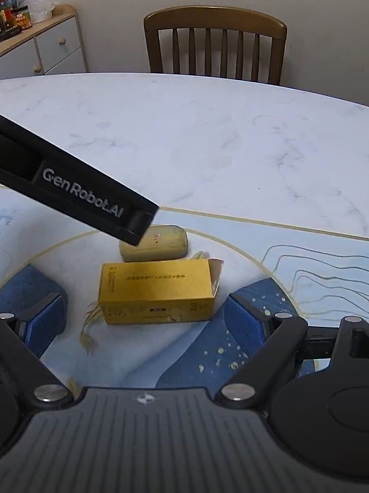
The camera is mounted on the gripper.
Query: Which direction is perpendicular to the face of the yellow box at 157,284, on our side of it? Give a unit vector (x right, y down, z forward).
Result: [-0.02, -0.56, -0.83]
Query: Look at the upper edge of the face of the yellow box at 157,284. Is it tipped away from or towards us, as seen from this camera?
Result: Away
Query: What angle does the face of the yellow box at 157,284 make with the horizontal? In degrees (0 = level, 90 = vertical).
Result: 4 degrees
